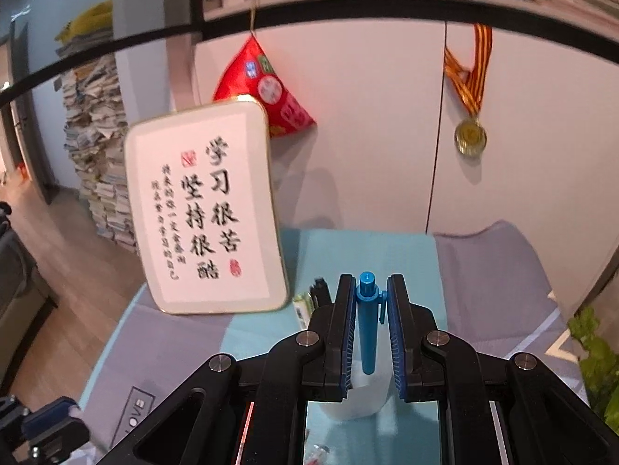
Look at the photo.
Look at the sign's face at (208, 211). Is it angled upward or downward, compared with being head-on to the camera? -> down
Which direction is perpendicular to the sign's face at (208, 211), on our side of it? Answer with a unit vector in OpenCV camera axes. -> (-0.03, 0.24, -0.97)
